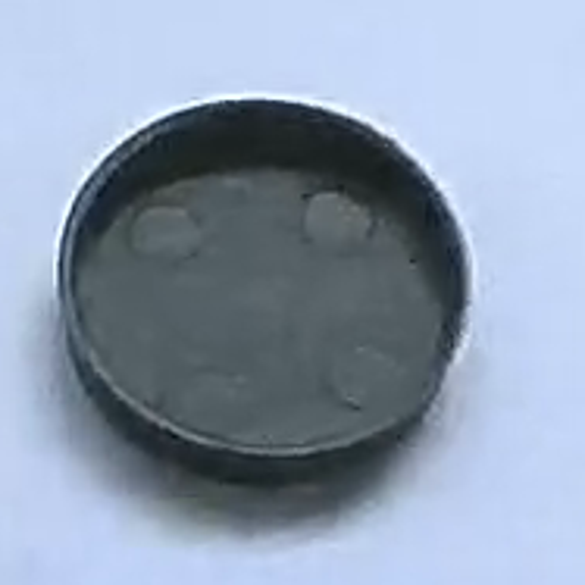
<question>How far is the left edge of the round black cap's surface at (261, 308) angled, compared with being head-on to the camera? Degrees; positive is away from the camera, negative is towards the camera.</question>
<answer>-5</answer>
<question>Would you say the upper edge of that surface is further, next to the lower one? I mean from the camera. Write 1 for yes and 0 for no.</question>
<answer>1</answer>
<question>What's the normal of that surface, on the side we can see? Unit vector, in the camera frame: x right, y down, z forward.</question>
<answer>[0.09, -0.43, -0.90]</answer>
